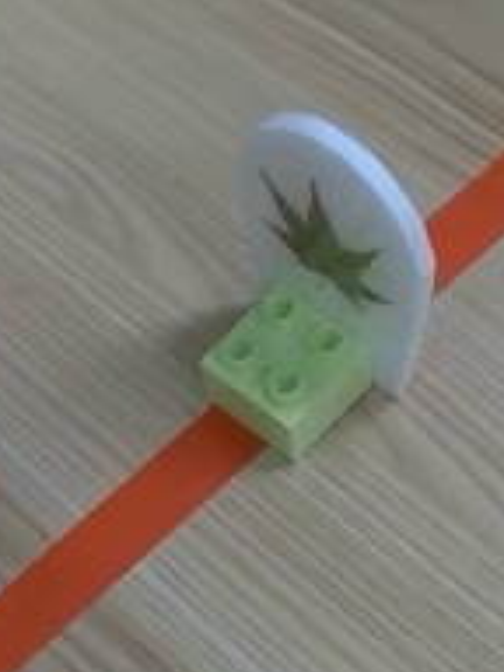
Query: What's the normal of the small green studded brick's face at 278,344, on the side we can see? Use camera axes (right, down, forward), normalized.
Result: [-0.14, -0.48, -0.86]
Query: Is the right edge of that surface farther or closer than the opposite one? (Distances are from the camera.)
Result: closer
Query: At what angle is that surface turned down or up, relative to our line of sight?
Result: 29 deg up
